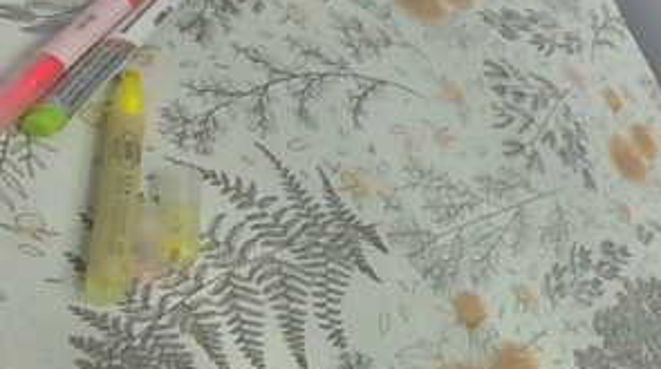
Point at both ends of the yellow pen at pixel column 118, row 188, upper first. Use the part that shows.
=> column 131, row 71 and column 104, row 305
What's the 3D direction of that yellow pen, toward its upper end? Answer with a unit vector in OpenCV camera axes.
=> x=0.01, y=-0.79, z=0.62
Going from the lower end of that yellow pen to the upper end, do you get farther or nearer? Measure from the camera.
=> Farther
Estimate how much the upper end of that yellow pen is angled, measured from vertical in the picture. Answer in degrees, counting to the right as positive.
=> 7
